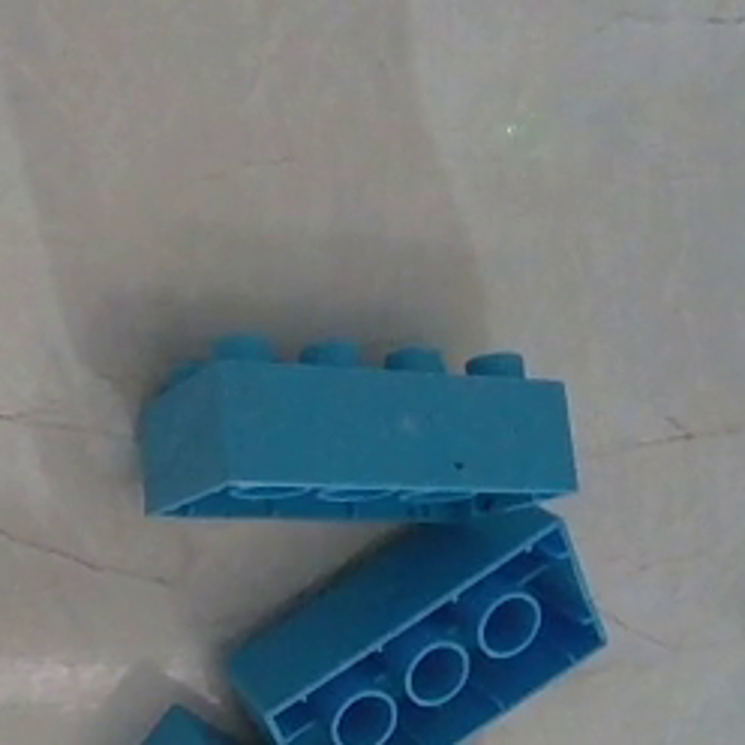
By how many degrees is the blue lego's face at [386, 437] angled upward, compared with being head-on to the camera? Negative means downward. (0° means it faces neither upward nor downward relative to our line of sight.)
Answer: 12
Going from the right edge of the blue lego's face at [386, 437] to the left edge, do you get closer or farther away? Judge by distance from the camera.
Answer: Closer
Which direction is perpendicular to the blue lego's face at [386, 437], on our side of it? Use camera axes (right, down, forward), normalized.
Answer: [0.54, -0.22, -0.81]
